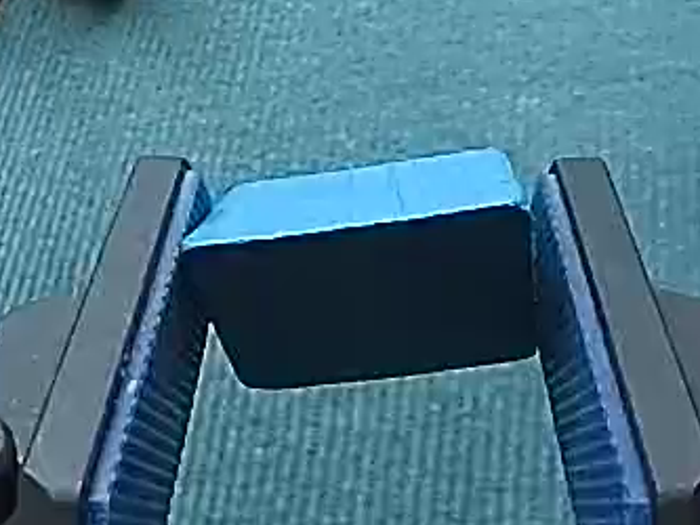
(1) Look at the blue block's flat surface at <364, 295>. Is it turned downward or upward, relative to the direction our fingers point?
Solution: Down
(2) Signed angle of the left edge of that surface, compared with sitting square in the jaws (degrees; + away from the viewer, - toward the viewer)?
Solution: 1
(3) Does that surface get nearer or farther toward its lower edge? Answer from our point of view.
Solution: Farther
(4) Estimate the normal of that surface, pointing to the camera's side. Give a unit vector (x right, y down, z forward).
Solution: x=-0.03, y=0.74, z=-0.67
